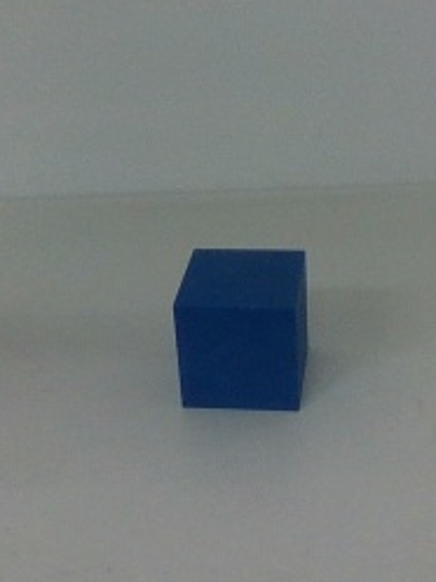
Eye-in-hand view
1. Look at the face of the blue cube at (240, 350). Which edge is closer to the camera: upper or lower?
upper
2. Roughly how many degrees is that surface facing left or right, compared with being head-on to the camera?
left by 9 degrees
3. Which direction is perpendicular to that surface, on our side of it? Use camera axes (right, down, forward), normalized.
(-0.14, 0.56, -0.81)
